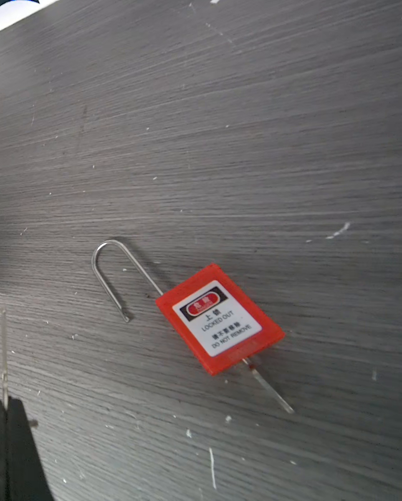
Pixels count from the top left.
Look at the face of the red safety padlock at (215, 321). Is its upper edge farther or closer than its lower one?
farther
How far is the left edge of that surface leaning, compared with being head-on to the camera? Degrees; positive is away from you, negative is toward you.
0
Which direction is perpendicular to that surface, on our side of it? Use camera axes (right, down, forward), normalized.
x=-0.05, y=-0.38, z=-0.92
